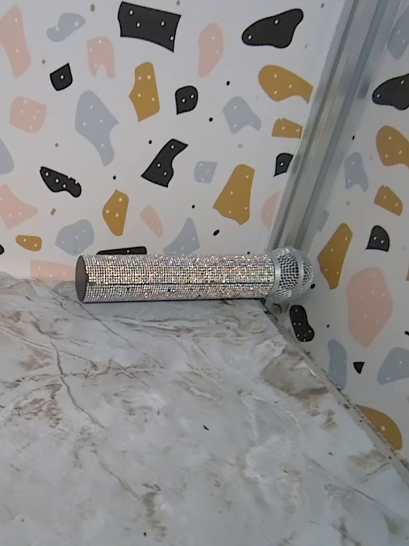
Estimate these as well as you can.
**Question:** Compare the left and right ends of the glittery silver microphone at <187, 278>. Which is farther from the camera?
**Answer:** the right end

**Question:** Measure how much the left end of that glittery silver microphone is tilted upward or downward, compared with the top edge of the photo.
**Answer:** 0 degrees

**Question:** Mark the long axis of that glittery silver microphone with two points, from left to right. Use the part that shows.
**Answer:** <75, 278> and <312, 278>

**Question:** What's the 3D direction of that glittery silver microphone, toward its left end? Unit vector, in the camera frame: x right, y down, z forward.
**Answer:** (-0.88, -0.03, -0.48)

